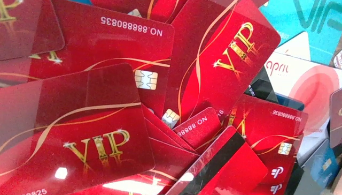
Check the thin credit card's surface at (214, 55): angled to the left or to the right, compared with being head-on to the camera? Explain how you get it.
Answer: Normal (right, down, forward): (0.28, 0.14, -0.95)
Result: right
